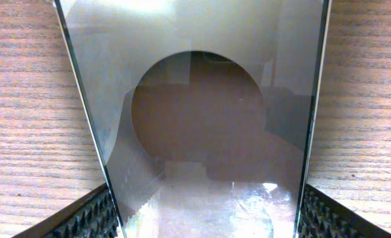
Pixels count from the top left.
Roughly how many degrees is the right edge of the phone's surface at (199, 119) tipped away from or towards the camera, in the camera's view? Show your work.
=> Normal (right, down, forward): x=-0.10, y=0.37, z=-0.92
Result: 5 degrees towards.
